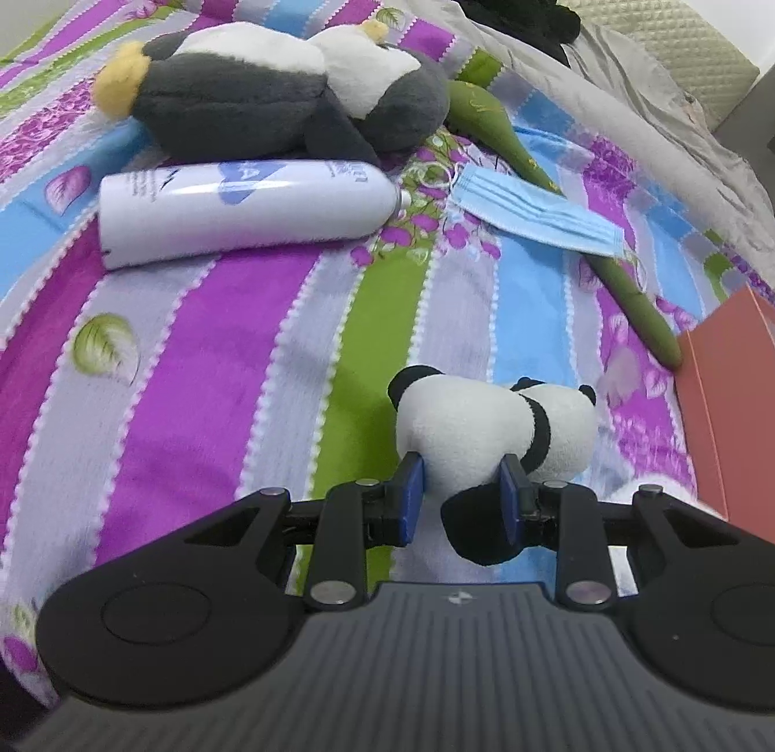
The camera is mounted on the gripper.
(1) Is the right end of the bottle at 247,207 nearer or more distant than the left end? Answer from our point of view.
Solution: more distant
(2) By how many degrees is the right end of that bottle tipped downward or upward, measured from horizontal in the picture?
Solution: 7 deg up
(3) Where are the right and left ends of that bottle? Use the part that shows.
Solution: 400,197 and 98,232
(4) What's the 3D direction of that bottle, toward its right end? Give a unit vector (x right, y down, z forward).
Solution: (0.83, -0.25, 0.50)
